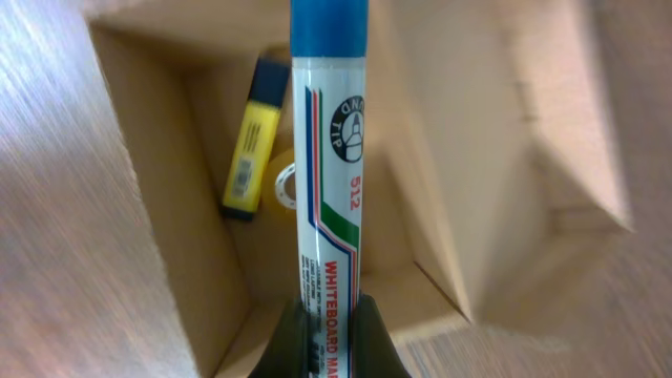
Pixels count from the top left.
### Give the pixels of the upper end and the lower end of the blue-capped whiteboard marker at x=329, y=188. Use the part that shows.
x=328, y=0 and x=329, y=376

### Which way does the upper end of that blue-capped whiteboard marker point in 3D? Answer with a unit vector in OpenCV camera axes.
x=0.00, y=-0.95, z=-0.30

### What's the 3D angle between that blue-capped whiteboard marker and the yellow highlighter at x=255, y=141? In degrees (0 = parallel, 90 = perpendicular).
20 degrees.

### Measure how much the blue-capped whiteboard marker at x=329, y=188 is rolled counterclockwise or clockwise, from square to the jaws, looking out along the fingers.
0 degrees.

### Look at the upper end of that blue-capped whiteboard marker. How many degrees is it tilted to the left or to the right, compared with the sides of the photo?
0 degrees.

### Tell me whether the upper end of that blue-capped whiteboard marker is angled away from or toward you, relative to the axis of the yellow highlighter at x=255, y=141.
Toward.

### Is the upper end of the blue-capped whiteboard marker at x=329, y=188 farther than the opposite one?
No.

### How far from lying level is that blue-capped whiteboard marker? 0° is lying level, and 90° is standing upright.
14 degrees.

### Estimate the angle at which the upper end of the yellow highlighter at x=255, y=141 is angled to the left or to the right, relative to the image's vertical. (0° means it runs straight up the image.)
Right by 14 degrees.

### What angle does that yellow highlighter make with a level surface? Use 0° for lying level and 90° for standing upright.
0 degrees.

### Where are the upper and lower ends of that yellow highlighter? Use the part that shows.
x=276, y=62 and x=236, y=218

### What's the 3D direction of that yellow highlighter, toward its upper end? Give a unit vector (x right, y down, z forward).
x=0.26, y=-0.96, z=-0.07

